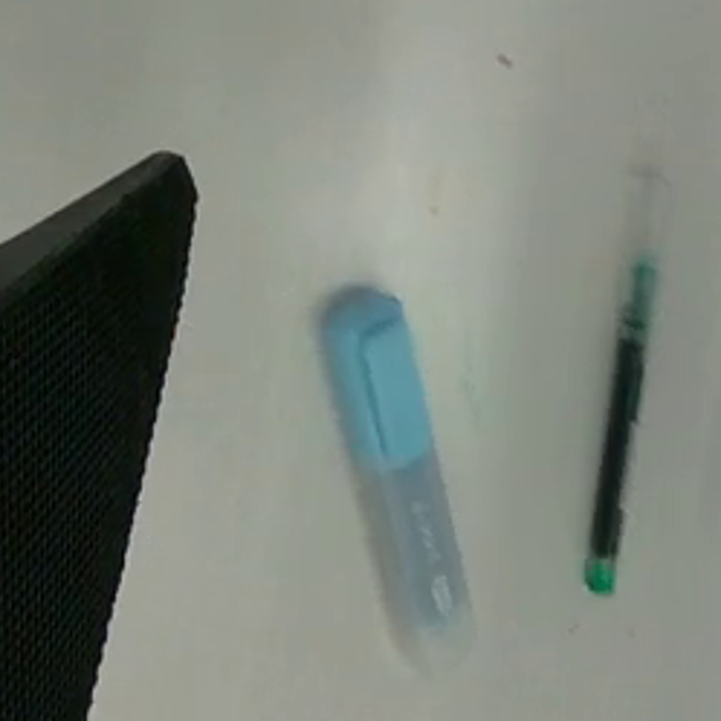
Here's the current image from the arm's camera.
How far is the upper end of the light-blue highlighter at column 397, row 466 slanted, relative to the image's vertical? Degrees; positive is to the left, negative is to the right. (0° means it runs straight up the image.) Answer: 14
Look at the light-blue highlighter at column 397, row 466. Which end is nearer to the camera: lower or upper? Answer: Upper.
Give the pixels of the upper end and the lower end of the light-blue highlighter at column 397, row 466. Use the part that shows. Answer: column 352, row 287 and column 445, row 664
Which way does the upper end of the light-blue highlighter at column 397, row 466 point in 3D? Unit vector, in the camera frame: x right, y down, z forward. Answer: (-0.22, -0.81, -0.54)
